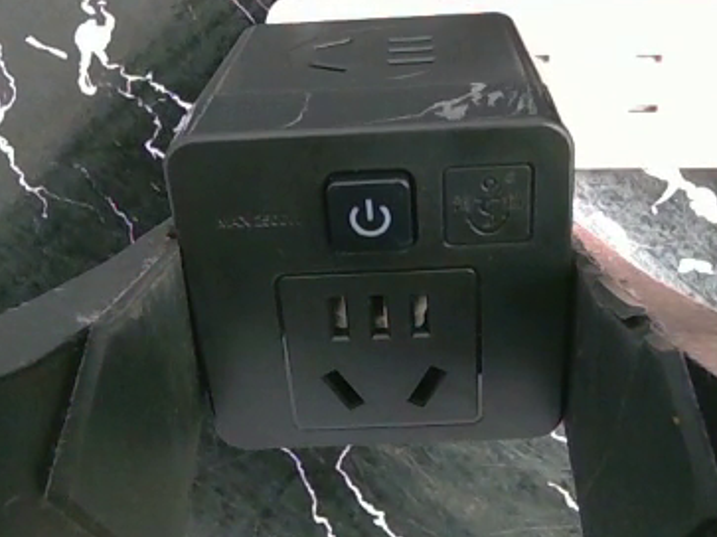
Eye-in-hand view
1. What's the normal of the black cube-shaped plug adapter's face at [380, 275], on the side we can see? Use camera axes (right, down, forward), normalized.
[-0.05, 0.45, -0.89]
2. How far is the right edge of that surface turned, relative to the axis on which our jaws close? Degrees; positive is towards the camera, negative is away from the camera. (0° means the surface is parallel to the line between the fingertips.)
0
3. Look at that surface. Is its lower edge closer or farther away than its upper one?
Farther away
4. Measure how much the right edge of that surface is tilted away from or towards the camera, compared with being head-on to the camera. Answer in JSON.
{"direction": "towards", "degrees": 2}
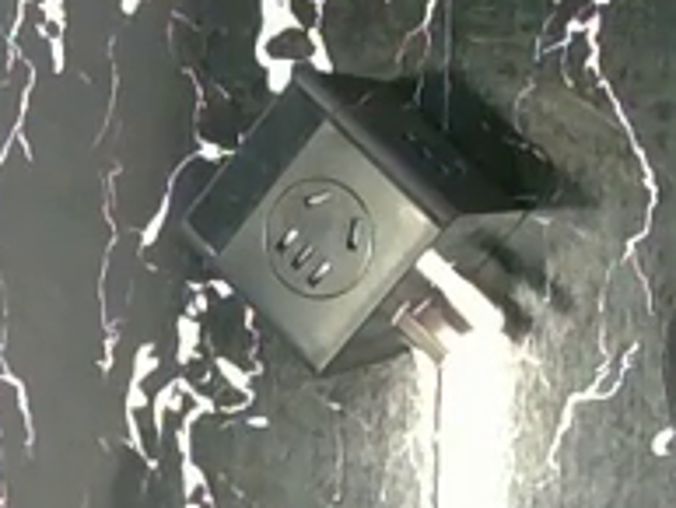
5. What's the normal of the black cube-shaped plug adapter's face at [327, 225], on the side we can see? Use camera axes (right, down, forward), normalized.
[-0.43, 0.02, -0.90]
